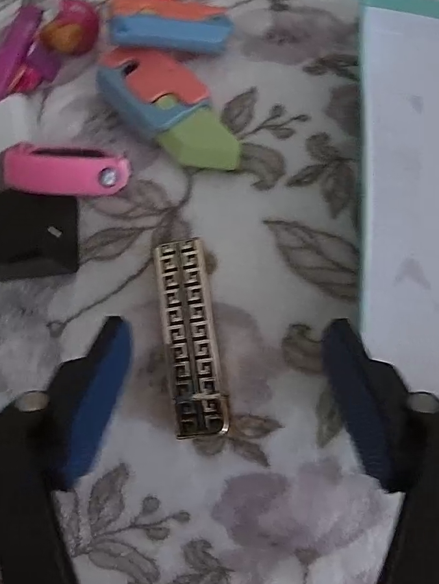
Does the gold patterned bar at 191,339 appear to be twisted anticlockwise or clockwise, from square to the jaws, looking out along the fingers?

anticlockwise

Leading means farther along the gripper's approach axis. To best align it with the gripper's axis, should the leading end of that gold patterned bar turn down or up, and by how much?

turn it down by 50 degrees

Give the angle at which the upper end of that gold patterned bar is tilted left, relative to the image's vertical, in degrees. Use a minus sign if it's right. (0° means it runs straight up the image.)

8

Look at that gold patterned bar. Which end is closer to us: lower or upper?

lower

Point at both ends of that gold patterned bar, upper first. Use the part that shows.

178,240 and 206,438

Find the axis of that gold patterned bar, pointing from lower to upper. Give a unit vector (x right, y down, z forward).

x=-0.15, y=-0.96, z=0.26

